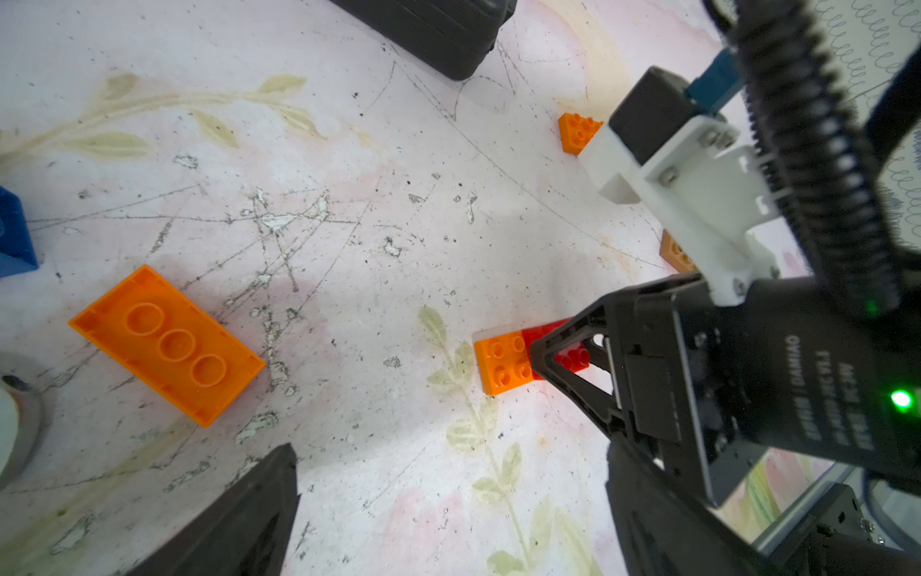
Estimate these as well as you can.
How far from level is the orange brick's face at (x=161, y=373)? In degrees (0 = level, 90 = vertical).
1 deg
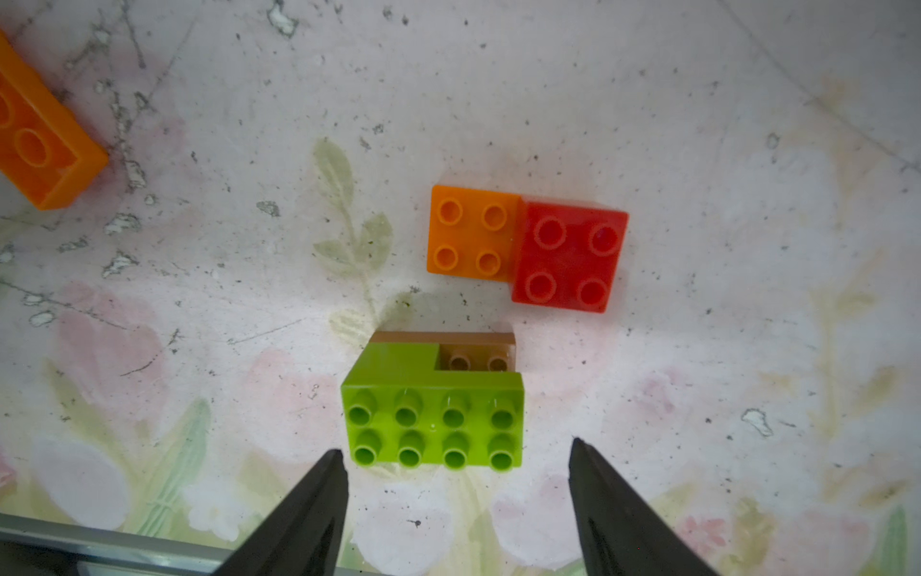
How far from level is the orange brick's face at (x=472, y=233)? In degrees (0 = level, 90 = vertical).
2 deg
